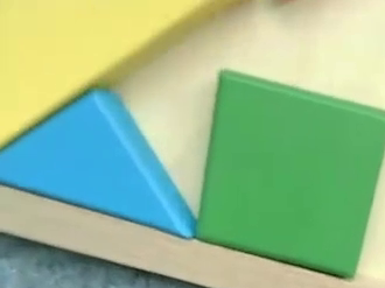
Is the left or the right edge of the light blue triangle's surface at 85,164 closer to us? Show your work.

Normal (right, down, forward): x=-0.36, y=0.03, z=-0.93
Result: The right edge.

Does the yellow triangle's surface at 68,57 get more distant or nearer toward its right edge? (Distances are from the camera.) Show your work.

Normal (right, down, forward): x=-0.41, y=0.03, z=-0.91
Result: Nearer.

